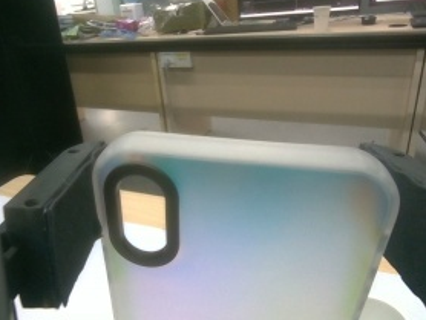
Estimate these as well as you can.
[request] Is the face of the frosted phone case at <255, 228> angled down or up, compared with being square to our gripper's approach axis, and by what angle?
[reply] 3 degrees down
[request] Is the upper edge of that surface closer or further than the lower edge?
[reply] Closer
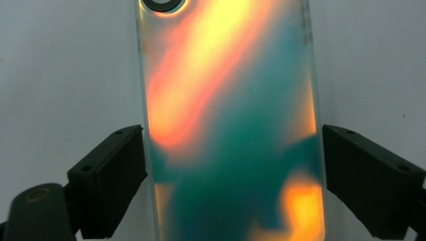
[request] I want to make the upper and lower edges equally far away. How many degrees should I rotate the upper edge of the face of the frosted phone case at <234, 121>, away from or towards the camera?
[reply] Turn it 2 degrees towards the camera
